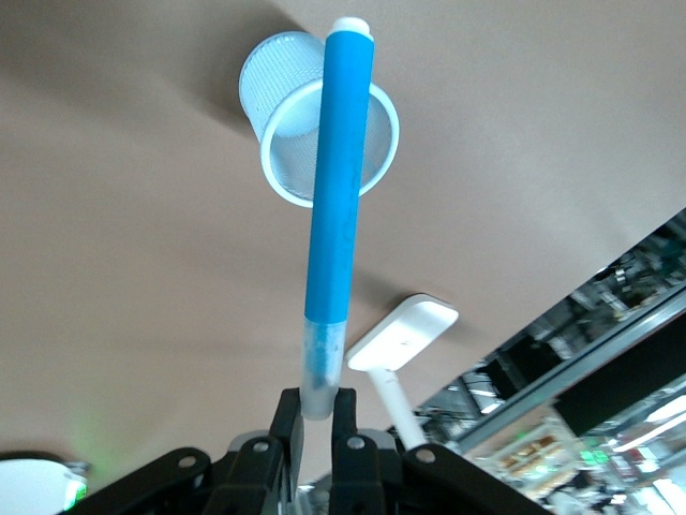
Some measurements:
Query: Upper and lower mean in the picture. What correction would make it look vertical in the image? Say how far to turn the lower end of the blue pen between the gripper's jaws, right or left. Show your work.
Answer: Ends: lower column 317, row 419; upper column 350, row 17
Result: Turn it 5° right.
